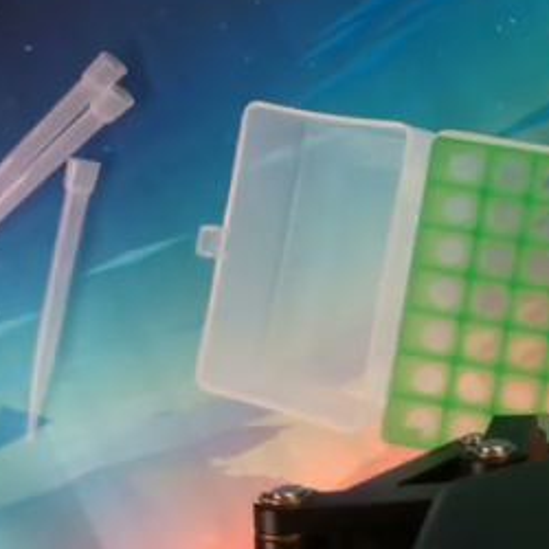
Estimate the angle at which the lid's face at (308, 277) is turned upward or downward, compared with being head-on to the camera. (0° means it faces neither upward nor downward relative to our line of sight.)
4° down
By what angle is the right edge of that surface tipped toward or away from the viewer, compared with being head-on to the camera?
18° toward
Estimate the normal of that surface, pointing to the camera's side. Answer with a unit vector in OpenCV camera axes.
x=-0.34, y=0.07, z=-0.94
